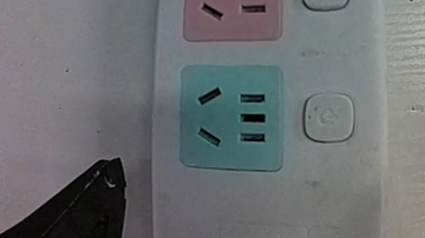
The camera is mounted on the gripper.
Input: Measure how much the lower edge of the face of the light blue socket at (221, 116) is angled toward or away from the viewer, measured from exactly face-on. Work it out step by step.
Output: Normal (right, down, forward): [-0.31, 0.05, -0.95]
Result: Away by 2 degrees.
